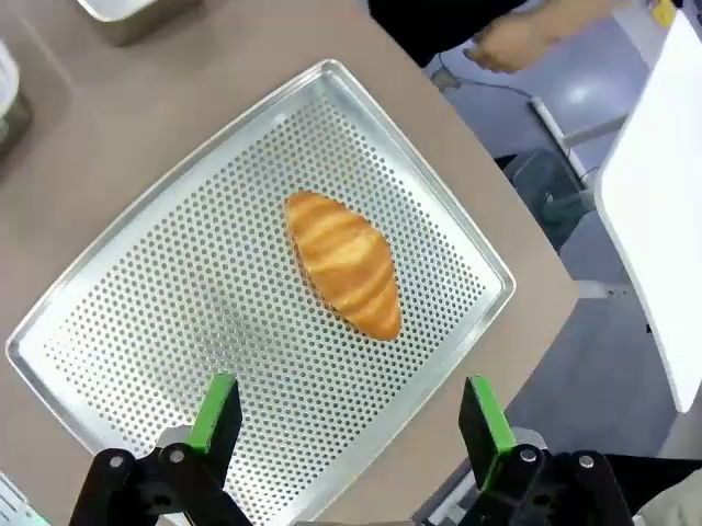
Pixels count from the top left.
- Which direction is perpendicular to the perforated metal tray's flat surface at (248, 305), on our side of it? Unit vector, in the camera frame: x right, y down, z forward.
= (0.32, -0.07, -0.94)
